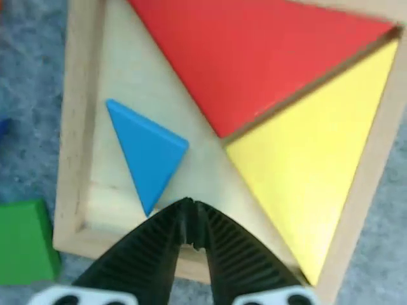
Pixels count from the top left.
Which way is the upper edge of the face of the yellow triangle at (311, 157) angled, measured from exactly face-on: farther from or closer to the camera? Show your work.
Normal (right, down, forward): [-0.05, 0.22, -0.97]
Result: Closer to the camera
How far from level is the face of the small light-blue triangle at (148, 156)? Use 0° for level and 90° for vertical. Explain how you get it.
Normal (right, down, forward): [-0.10, 0.21, -0.97]
Up: [-0.09, 0.23, -0.97]
Result: 1 degree
